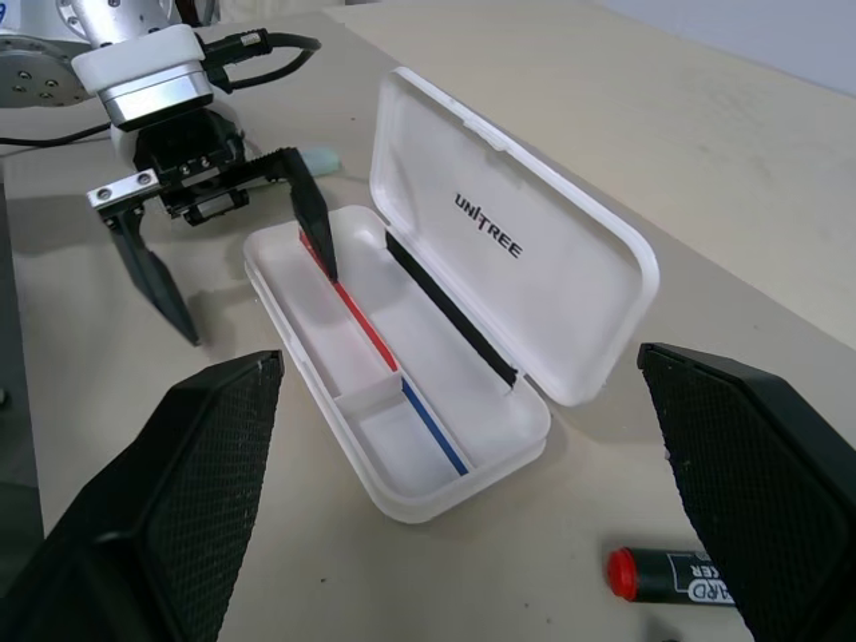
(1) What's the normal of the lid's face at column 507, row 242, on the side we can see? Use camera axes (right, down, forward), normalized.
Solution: x=-0.82, y=0.31, z=-0.48
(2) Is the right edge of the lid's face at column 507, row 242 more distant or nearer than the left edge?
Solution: Nearer.
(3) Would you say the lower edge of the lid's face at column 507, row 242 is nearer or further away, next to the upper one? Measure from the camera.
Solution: Further away.
